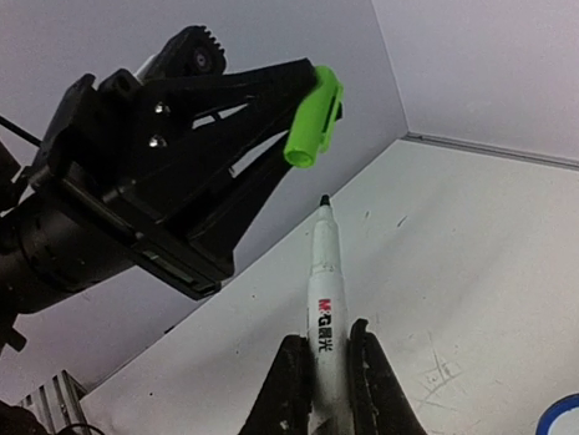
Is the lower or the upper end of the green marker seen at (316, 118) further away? upper
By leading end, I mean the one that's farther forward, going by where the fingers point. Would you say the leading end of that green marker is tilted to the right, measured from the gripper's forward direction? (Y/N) Y
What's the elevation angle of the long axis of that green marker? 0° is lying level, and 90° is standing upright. 21°
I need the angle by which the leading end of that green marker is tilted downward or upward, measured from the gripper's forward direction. 30° up
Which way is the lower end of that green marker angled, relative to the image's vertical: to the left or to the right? left
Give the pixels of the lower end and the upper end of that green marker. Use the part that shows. (295, 166) and (336, 70)
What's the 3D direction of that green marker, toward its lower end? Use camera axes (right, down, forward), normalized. x=-0.34, y=0.87, z=-0.35
